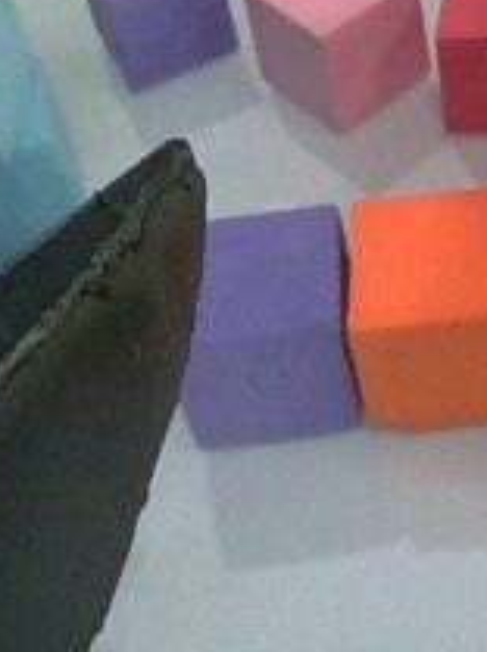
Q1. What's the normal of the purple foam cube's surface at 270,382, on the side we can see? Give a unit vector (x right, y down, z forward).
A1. [-0.03, 0.78, -0.62]

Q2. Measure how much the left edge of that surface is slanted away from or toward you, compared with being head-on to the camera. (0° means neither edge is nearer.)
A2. 1° away

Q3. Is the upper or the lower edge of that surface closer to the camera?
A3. Upper

